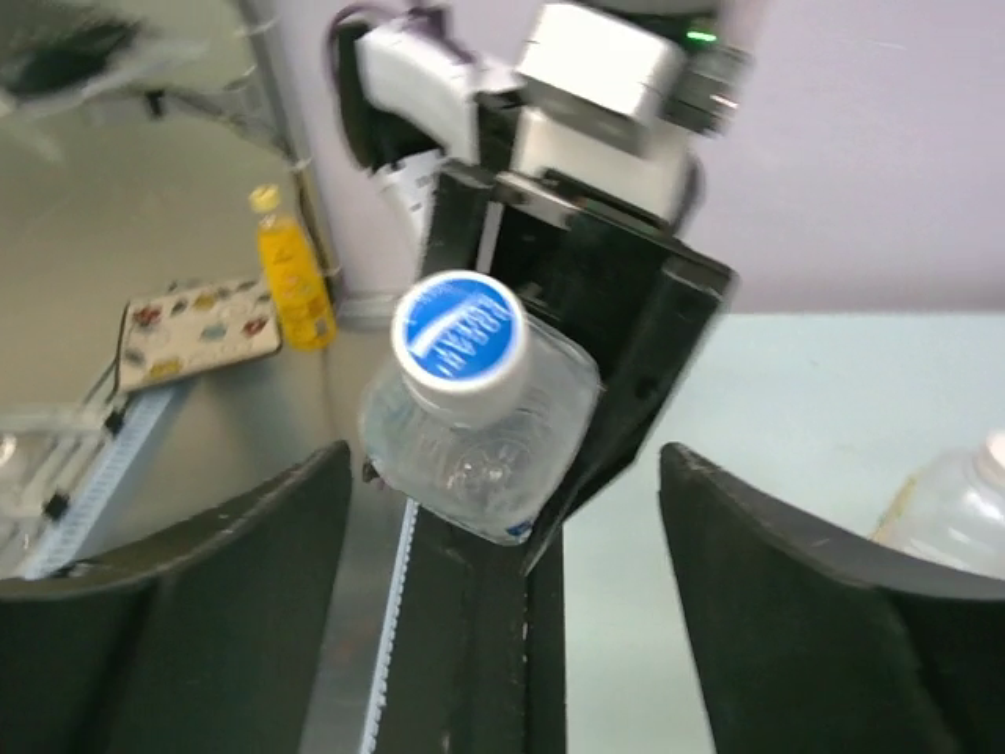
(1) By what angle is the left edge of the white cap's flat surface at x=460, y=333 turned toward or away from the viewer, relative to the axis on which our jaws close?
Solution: 4° toward
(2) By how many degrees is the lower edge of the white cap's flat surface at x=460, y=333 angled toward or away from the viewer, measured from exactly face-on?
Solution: 20° toward
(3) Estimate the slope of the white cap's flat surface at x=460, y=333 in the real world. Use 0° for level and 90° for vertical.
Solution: 32°
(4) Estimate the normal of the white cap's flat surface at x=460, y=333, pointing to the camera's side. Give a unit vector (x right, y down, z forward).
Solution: [0.05, -0.27, -0.96]
